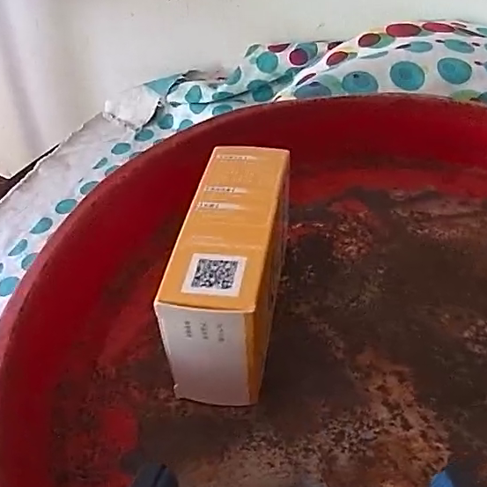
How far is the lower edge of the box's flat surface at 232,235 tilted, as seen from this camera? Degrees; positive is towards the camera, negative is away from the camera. 49
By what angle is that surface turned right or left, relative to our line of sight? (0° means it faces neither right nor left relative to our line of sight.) 6 deg left.
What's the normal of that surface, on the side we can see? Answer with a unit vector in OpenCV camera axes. (-0.05, -0.74, -0.67)
